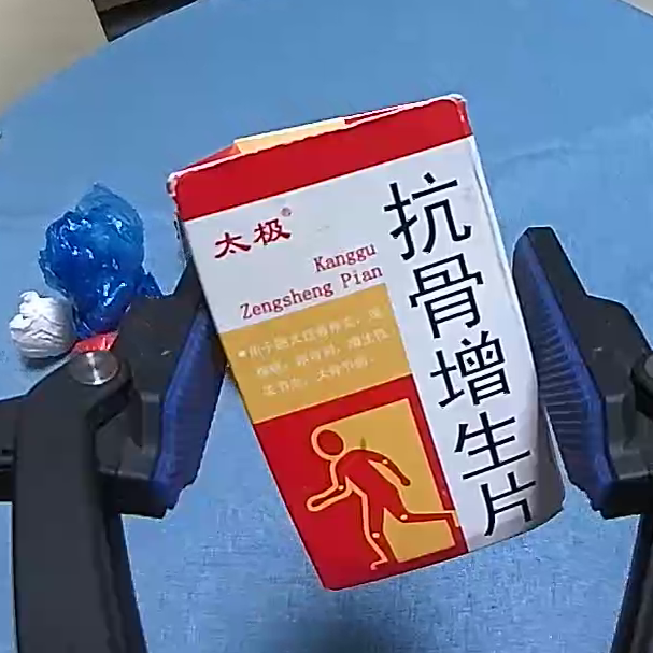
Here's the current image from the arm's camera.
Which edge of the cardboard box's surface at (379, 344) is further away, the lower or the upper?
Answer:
The lower edge.
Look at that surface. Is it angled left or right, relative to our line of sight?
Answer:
Right.
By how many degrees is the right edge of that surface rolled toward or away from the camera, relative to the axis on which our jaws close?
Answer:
Away from the camera by 8 deg.
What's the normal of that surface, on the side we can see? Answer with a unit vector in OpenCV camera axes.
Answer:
x=0.08, y=0.20, z=-0.98
